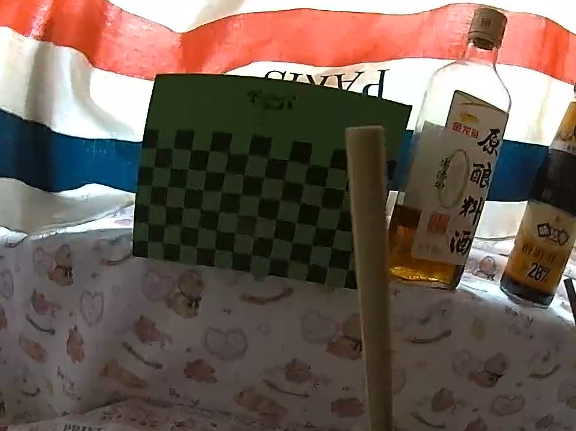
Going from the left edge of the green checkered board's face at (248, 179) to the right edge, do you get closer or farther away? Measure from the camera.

closer

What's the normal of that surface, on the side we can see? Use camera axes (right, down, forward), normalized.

x=-0.11, y=0.17, z=-0.98

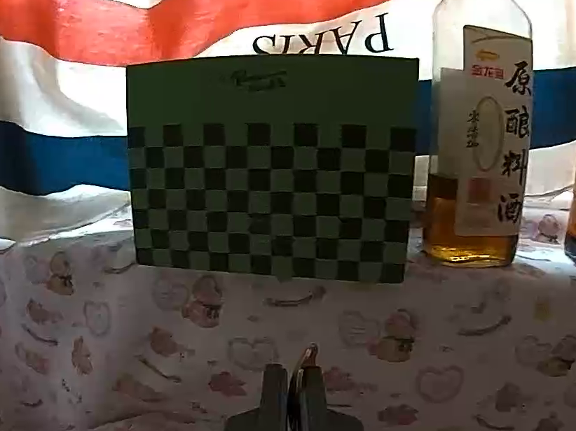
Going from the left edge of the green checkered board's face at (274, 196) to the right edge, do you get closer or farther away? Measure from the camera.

closer

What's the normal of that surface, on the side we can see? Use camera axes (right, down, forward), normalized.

x=-0.16, y=0.26, z=-0.95

